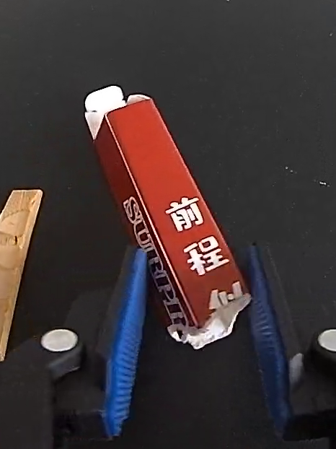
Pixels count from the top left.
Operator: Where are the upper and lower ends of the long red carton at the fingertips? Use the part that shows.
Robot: (112, 84) and (221, 338)
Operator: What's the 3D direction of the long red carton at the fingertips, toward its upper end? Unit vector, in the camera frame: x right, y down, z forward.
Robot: [-0.36, -0.84, 0.41]
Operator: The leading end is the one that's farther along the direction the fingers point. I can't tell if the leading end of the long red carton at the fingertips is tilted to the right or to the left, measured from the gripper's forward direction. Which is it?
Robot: Left.
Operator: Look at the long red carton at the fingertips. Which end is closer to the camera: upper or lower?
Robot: Lower.
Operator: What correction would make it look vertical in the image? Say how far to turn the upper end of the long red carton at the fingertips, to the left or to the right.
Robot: Turn it right by 23 degrees.
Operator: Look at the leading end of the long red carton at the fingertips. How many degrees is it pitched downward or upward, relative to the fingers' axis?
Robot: Up by 40 degrees.
